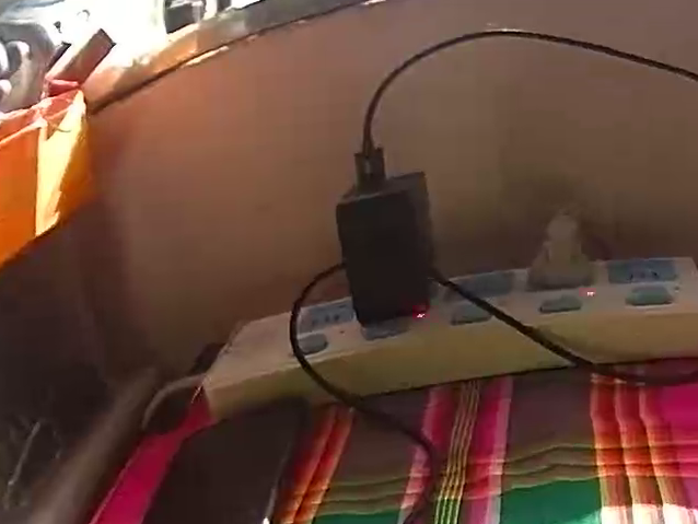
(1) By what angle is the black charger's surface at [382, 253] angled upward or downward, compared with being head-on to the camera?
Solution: down by 18 degrees
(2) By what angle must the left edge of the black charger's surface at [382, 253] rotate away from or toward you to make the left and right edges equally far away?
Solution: turn it toward me by 3 degrees
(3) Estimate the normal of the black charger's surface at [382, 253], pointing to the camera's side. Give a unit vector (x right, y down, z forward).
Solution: x=-0.08, y=0.33, z=-0.94
